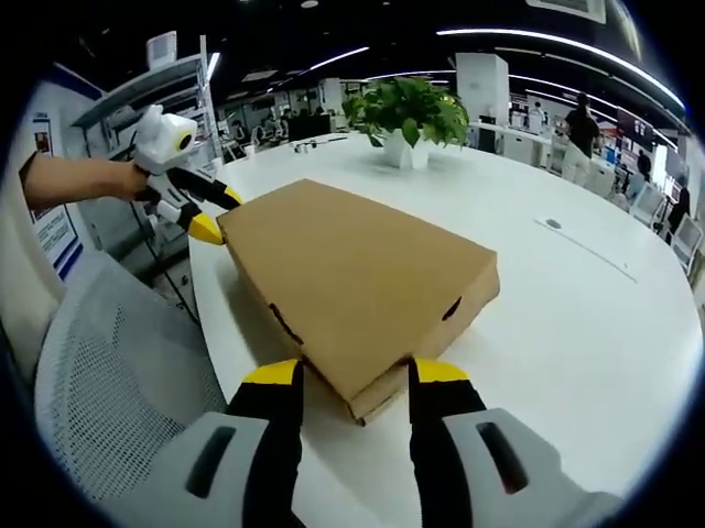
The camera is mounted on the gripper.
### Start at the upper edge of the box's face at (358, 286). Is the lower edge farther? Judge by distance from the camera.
No

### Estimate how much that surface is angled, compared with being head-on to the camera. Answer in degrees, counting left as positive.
8

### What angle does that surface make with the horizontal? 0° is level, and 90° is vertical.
1°

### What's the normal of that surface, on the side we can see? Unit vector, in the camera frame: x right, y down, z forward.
(-0.11, -0.77, -0.63)

